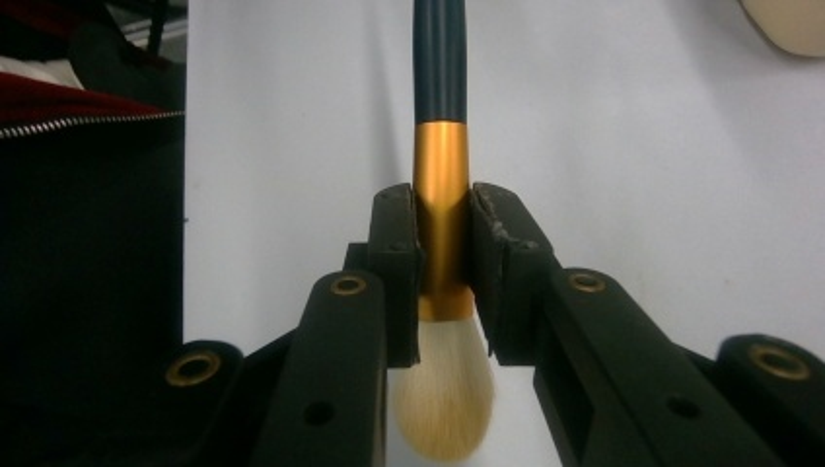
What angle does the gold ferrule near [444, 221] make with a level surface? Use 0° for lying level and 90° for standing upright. 29°.
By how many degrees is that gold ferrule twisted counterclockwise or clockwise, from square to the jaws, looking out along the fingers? 2° CCW.
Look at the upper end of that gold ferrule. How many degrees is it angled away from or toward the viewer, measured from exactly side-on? 6° toward.
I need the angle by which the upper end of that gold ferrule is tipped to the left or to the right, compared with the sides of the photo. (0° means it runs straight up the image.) 1° left.
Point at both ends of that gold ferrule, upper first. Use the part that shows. [441, 121] and [446, 320]
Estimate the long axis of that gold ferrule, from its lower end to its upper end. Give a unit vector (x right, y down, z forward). [-0.03, -0.99, -0.13]
